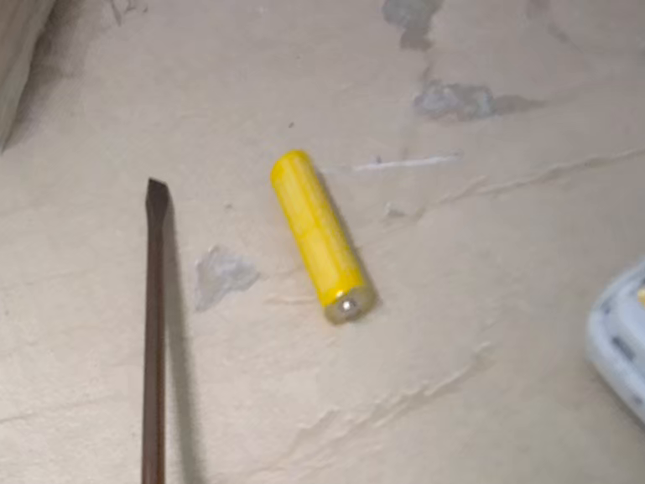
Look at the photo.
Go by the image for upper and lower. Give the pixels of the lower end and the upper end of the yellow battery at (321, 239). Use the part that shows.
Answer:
(354, 319) and (286, 154)
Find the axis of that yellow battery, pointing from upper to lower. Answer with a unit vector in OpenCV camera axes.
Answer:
[0.34, 0.67, -0.66]
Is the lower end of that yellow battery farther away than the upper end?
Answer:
Nope.
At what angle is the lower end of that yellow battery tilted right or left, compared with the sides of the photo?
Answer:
Right by 22 degrees.
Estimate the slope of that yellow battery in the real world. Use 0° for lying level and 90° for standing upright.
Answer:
1 degree.
